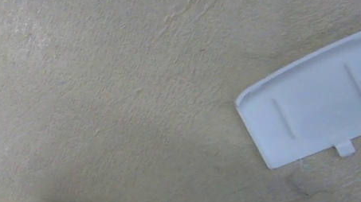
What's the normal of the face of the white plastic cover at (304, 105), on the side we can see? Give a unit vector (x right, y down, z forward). [0.07, 0.09, -0.99]
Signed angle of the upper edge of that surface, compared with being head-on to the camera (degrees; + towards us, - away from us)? 7
